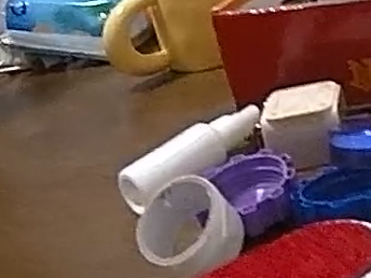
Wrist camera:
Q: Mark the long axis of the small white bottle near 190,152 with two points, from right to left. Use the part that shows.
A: 263,116 and 119,190
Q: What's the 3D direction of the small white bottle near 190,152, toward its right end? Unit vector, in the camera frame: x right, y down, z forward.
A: [0.78, -0.37, 0.51]
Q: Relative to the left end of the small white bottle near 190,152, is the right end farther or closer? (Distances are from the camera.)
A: Farther.
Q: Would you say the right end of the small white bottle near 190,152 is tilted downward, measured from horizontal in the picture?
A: No.
